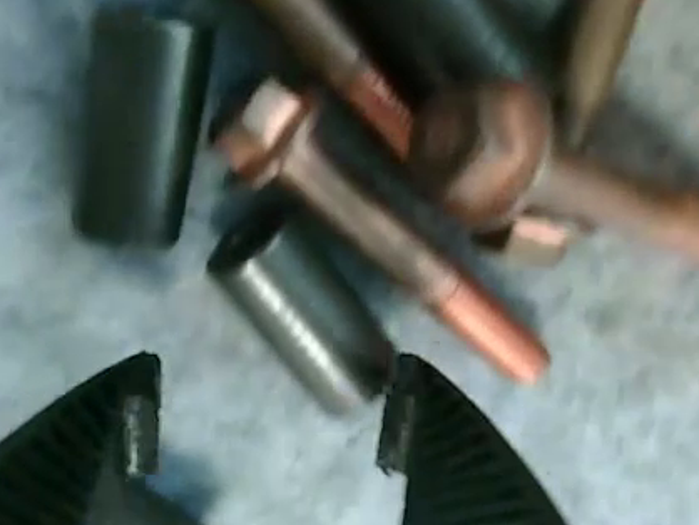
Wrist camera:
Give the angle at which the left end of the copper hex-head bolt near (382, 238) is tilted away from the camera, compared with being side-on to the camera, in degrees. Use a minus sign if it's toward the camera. -32
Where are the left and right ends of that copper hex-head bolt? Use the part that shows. (237, 114) and (542, 374)
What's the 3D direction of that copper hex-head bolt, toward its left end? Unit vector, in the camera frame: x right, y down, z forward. (-0.67, -0.56, -0.49)
